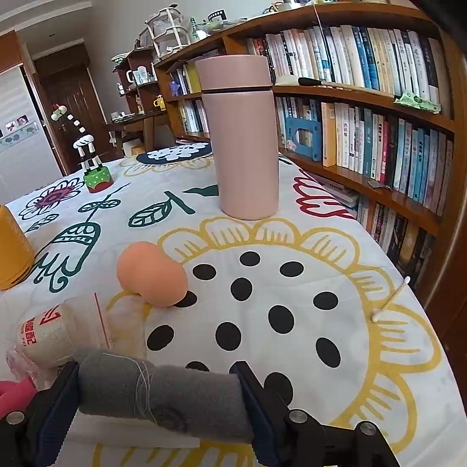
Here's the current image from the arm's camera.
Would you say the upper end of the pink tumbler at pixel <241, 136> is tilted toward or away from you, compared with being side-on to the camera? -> toward
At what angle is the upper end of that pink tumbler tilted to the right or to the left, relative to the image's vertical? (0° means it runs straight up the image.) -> 9 deg left
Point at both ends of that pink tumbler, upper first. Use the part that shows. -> <224, 55> and <250, 219>
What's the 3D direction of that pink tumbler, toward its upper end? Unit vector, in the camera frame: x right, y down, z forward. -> x=-0.08, y=-0.81, z=-0.58
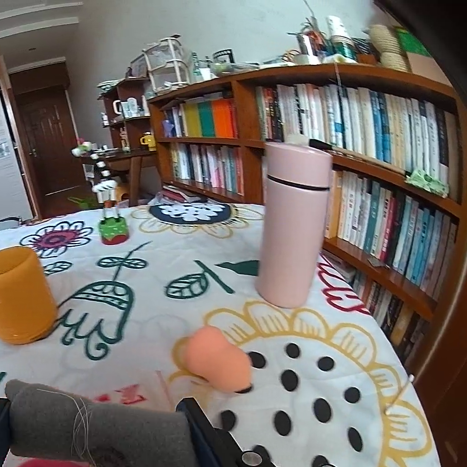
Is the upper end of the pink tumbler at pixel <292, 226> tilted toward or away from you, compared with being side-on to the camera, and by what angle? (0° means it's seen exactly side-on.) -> 23 deg toward
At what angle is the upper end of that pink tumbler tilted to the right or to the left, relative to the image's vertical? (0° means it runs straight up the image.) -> 6 deg right
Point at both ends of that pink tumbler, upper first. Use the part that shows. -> <296, 145> and <279, 306>
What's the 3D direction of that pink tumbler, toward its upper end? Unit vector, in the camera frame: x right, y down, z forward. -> x=0.05, y=-0.91, z=-0.41
